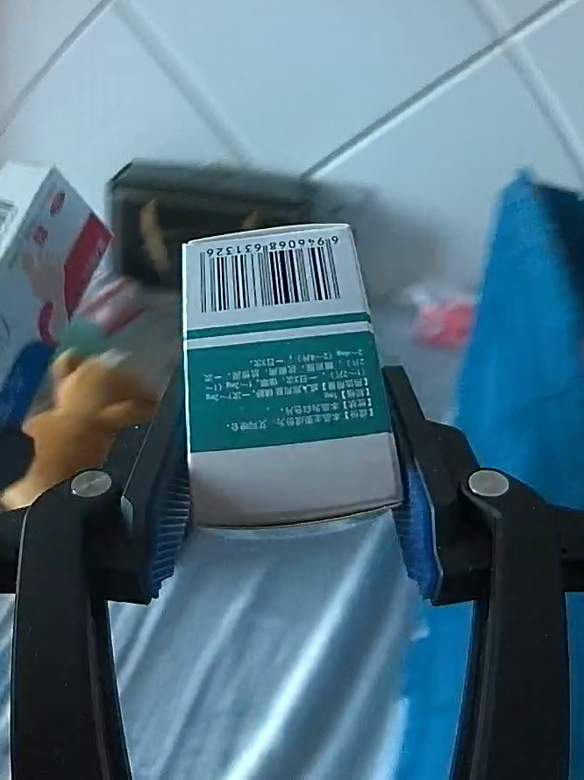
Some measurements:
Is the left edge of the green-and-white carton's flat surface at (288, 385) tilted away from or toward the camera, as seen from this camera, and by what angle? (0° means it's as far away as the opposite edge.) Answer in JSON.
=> {"direction": "away", "degrees": 1}
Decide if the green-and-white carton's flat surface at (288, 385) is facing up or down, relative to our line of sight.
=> up
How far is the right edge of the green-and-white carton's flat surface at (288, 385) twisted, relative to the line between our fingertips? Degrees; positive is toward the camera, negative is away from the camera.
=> 1
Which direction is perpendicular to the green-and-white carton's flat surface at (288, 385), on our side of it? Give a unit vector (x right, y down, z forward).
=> x=-0.02, y=-0.25, z=-0.97
